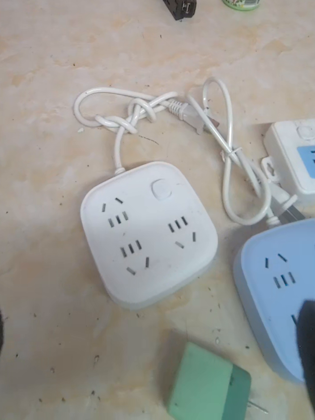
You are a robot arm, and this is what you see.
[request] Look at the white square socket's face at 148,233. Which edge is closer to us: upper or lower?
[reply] the lower edge
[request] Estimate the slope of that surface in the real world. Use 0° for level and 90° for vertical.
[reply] 1 degree
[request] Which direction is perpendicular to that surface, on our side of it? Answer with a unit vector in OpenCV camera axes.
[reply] [0.06, -0.41, -0.91]
